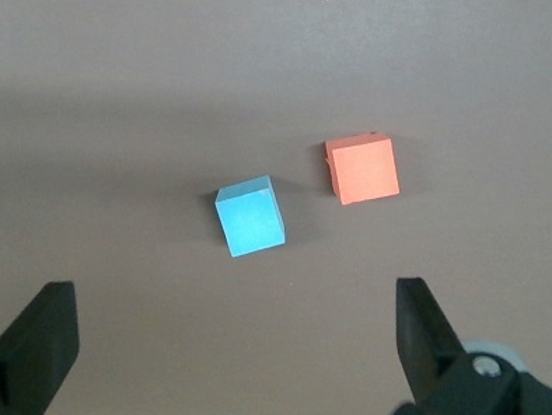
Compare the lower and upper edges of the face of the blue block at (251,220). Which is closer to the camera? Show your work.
Normal (right, down, forward): (0.02, 0.29, -0.96)
Result: upper
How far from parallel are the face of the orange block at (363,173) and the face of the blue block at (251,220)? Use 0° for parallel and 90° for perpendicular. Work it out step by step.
Normal (right, down, forward): (0.03, 0.29, -0.96)
Other normal: (0.02, 0.29, -0.96)
Result: 1 deg
